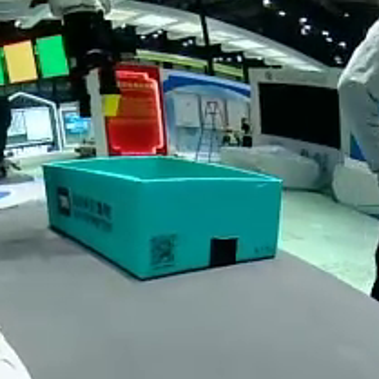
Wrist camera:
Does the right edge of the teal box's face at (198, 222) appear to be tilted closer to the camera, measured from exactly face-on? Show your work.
Normal (right, down, forward): [0.63, 0.16, -0.76]
Result: no

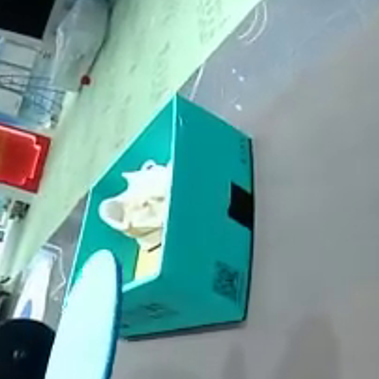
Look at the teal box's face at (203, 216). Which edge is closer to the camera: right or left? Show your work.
Normal (right, down, forward): [0.58, -0.40, -0.71]
Result: left

